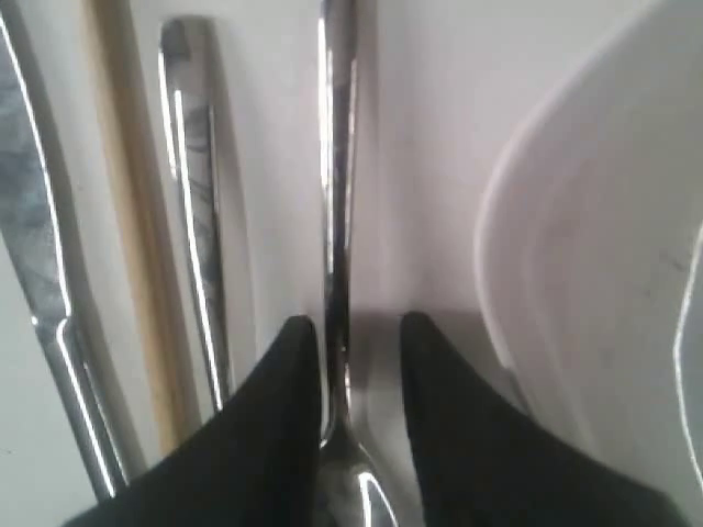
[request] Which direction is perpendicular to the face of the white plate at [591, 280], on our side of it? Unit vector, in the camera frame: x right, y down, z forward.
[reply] (-0.15, 0.34, -0.93)
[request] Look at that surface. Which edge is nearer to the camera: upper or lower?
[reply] Upper
